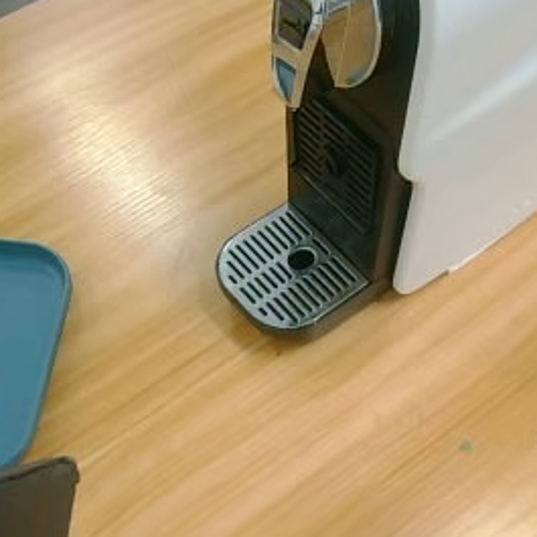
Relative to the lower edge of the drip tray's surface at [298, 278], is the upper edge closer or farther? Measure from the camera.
Farther.
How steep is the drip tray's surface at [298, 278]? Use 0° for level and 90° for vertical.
1 deg.
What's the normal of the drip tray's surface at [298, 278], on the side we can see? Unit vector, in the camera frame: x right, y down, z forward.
[-0.01, -0.63, -0.77]
